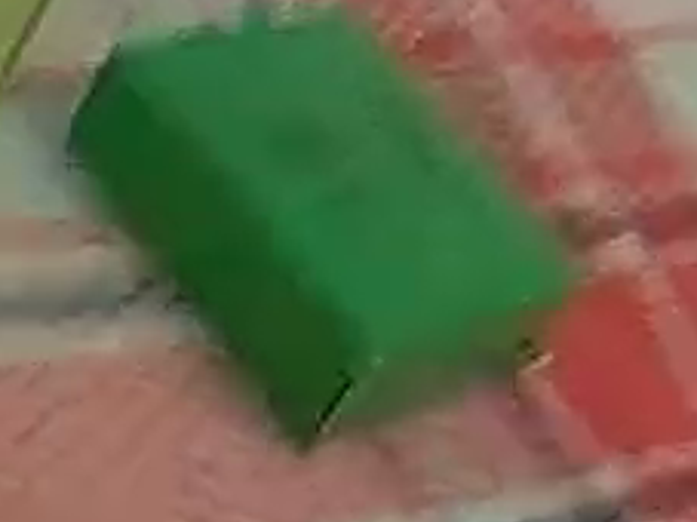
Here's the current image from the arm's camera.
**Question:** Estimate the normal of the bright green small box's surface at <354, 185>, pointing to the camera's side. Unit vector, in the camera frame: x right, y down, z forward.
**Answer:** [0.54, -0.65, -0.54]

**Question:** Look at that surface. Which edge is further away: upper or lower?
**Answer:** upper

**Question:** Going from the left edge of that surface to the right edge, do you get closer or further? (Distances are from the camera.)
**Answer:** further

